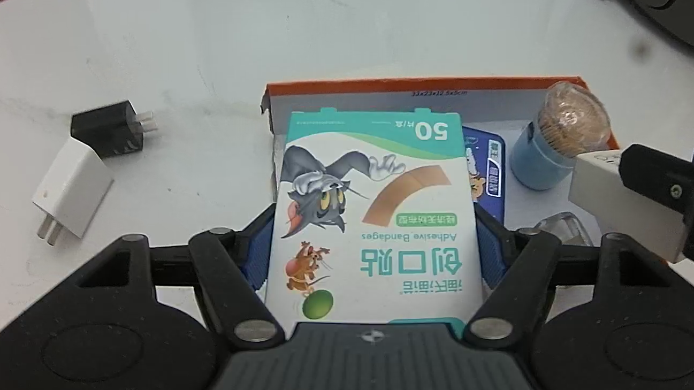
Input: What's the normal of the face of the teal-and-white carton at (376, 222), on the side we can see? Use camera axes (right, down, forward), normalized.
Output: (-0.05, -0.45, -0.89)
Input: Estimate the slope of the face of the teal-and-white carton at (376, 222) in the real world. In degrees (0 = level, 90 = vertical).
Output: 7 degrees
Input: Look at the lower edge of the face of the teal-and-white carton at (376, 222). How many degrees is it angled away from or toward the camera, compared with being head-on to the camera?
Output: 23 degrees toward the camera
